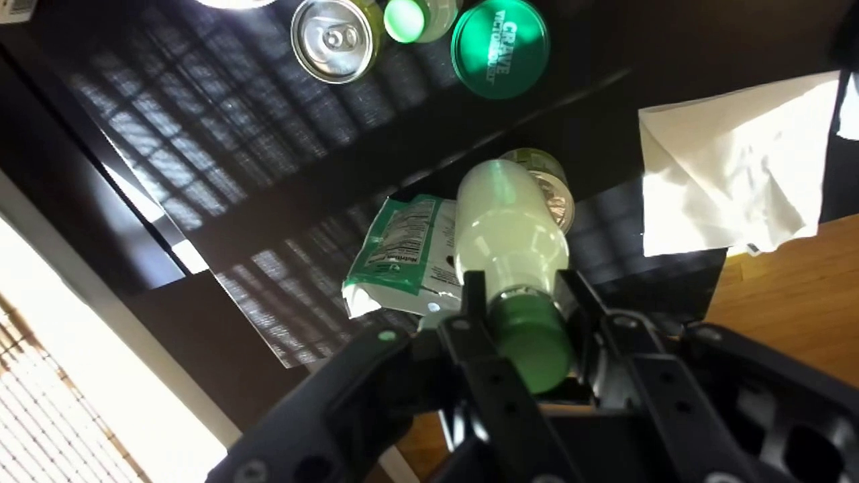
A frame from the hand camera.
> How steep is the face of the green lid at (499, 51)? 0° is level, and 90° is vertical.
2°
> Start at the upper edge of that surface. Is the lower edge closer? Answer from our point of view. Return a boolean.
false
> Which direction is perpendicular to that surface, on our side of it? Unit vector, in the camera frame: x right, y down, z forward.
[-0.15, 0.50, -0.85]
